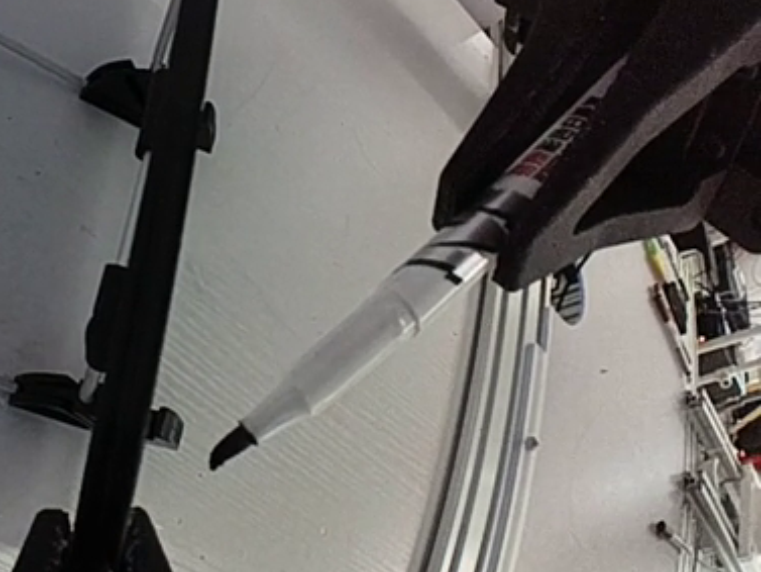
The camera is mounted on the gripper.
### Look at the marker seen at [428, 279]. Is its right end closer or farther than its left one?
farther

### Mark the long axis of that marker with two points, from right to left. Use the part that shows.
[621, 64] and [212, 469]

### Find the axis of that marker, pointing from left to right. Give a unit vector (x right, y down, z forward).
x=0.70, y=-0.63, z=0.33

